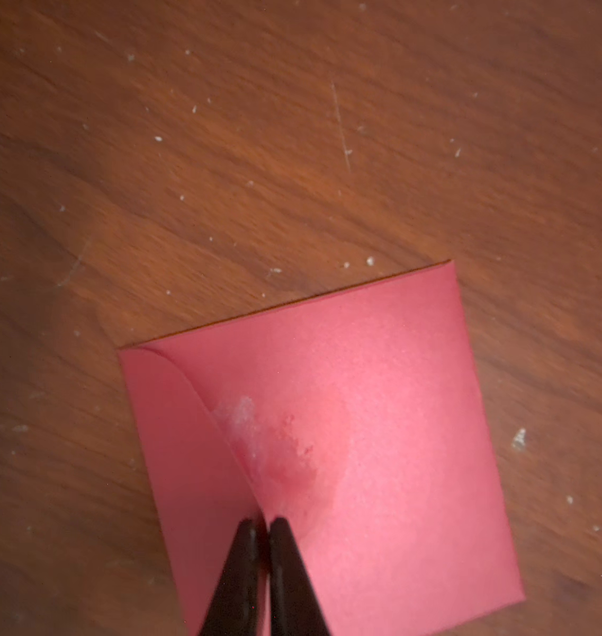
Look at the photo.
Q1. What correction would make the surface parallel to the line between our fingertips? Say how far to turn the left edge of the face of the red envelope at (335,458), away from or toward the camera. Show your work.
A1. Normal (right, down, forward): [0.20, -0.02, -0.98]
Line between the fingertips: [1.00, 0.00, 0.10]
Result: Turn it 6 degrees away from the camera.

